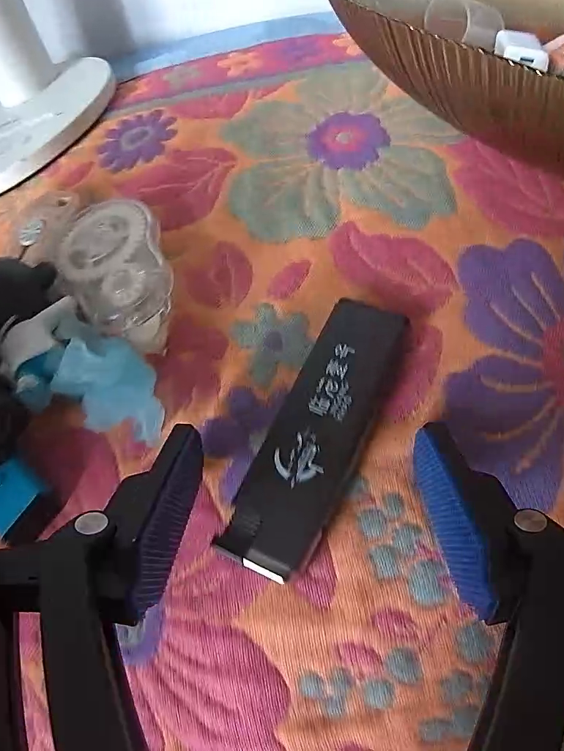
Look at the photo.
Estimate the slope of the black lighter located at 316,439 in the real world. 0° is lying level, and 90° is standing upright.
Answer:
1 degree
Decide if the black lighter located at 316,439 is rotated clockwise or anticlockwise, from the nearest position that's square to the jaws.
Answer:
Clockwise
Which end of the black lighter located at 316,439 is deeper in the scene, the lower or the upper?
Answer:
The upper end
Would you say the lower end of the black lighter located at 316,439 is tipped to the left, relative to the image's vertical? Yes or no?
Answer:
Yes
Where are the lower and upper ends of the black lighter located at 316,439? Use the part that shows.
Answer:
255,571 and 374,303
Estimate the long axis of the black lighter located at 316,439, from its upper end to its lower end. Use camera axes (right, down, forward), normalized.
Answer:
x=-0.42, y=0.85, z=-0.32
